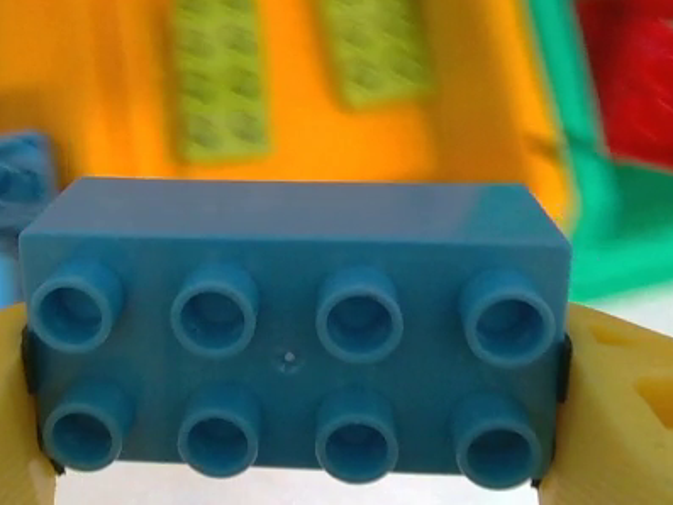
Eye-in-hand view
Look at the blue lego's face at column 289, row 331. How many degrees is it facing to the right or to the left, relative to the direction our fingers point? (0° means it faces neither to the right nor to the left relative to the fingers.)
3 deg left
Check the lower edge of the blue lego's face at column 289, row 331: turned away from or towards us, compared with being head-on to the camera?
away
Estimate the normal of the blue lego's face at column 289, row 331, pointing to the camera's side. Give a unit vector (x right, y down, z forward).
x=0.01, y=0.41, z=-0.91
